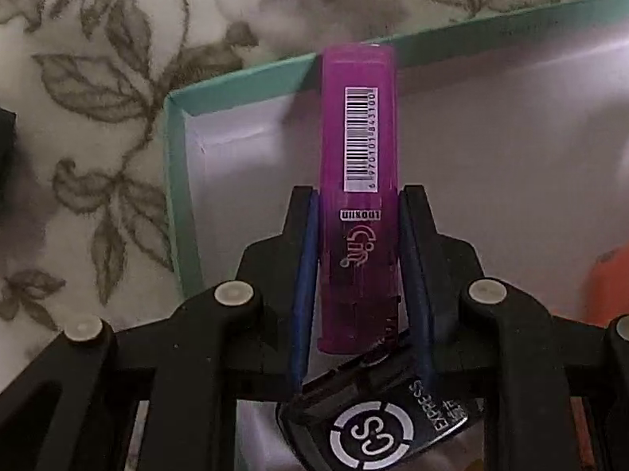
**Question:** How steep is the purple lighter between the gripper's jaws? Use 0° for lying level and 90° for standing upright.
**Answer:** 16°

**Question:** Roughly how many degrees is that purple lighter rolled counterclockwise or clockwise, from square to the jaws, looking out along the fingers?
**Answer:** Counterclockwise by 1°

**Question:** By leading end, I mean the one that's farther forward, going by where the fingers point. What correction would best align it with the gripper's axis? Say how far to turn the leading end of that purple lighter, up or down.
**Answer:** Turn it down by 62°

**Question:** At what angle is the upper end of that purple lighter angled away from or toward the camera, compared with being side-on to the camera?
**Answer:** Toward by 3°

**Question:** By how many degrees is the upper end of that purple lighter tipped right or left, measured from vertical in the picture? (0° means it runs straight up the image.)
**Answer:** Left by 1°

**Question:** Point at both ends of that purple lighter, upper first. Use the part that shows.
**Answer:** column 356, row 44 and column 360, row 353

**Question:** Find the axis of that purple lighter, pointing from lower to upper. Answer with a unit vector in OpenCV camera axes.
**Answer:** [-0.01, -0.99, -0.11]

